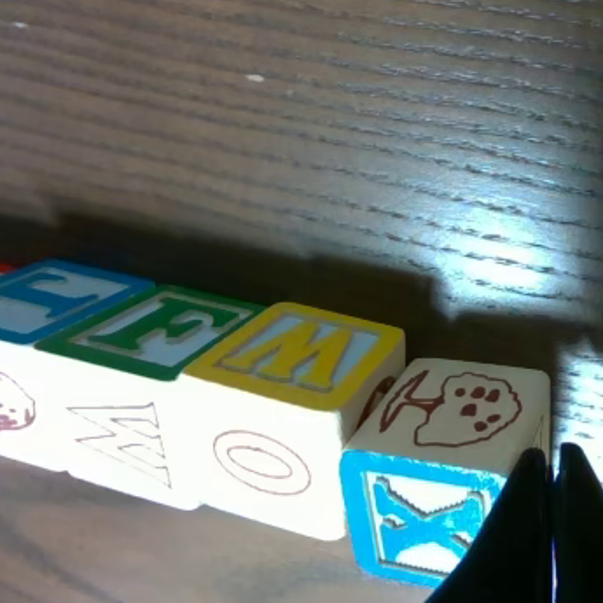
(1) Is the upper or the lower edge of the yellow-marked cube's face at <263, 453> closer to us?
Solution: upper
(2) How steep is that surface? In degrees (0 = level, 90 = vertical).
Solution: 1 degree
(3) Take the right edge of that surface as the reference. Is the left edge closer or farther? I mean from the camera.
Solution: farther
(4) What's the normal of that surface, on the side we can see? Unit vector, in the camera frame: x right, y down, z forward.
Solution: (-0.53, 0.40, -0.75)
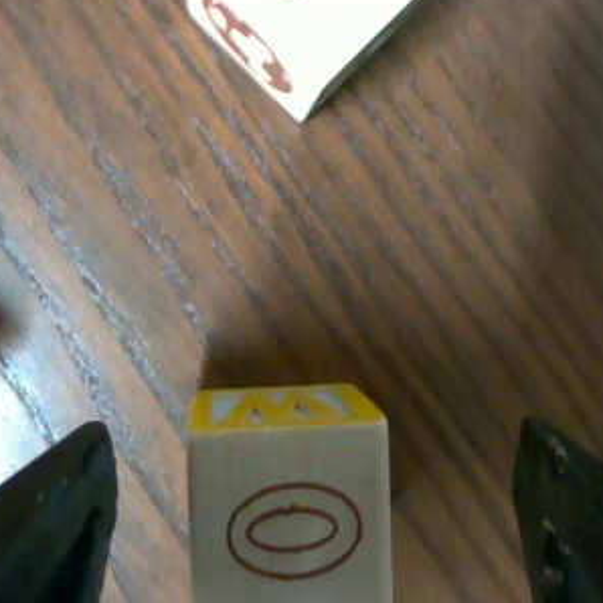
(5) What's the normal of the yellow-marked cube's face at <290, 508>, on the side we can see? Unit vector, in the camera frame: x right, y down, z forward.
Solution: (0.10, 0.10, -0.99)
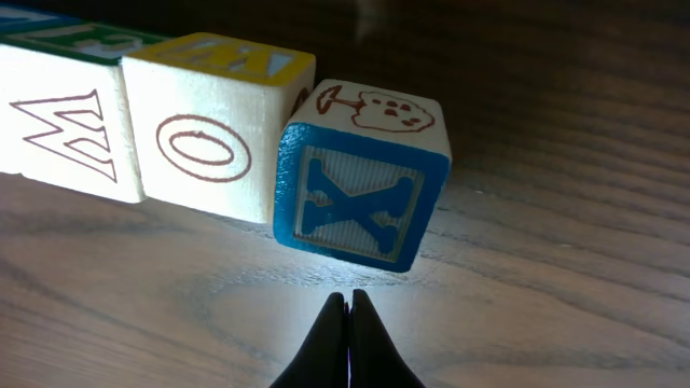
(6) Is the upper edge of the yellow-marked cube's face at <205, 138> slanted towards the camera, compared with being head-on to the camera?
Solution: yep
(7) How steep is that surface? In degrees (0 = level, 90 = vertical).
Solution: 4 degrees
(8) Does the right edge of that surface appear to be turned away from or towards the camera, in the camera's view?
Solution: towards
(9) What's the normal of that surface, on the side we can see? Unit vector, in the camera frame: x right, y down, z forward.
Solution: (-0.11, 0.47, -0.87)
